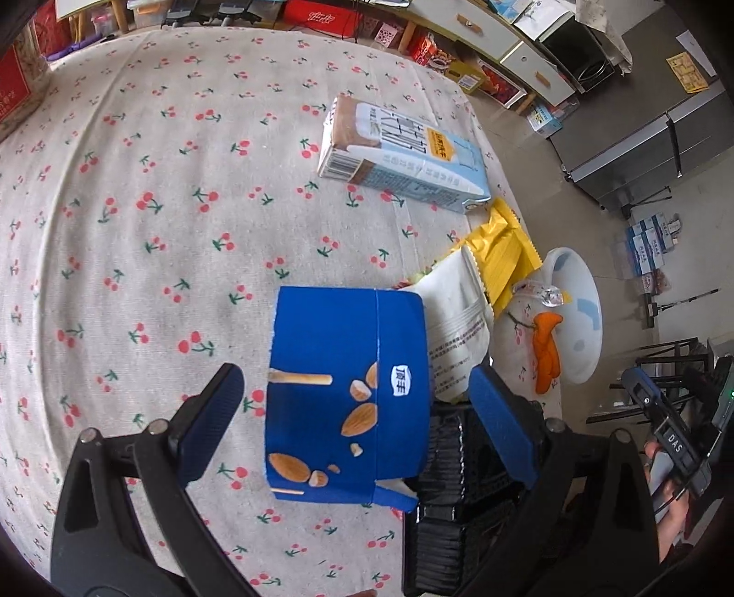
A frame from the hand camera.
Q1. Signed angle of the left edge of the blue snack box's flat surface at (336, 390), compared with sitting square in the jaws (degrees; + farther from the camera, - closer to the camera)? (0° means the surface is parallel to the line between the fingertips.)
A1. 0

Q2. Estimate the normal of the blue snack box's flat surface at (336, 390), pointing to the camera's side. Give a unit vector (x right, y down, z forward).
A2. (0.05, -0.36, -0.93)

